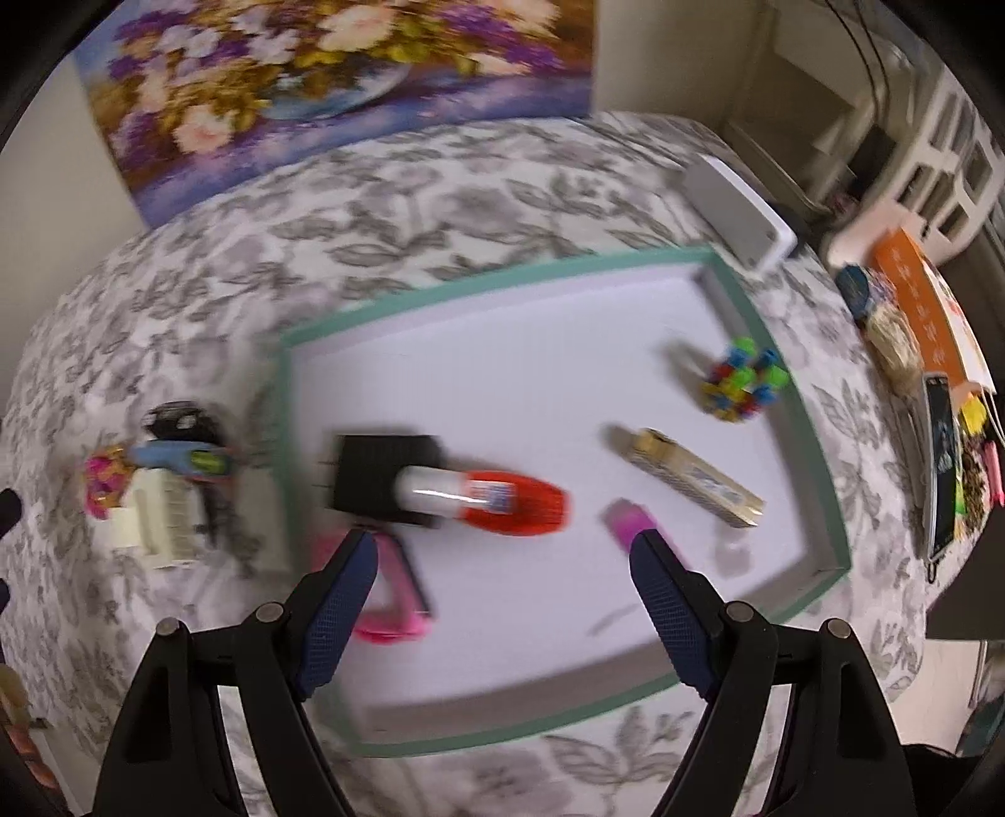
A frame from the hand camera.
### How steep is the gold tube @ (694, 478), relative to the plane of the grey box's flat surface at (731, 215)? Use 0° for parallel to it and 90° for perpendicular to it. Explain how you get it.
Ends: right (759, 522); left (627, 435)
Axis, left to right (right, down, forward): [0.83, 0.50, -0.25]
Other normal: [-0.93, 0.27, -0.24]
Result: 35 degrees

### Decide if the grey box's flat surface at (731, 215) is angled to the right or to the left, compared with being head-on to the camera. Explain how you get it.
Normal (right, down, forward): [-0.93, 0.27, -0.24]
Result: To the left

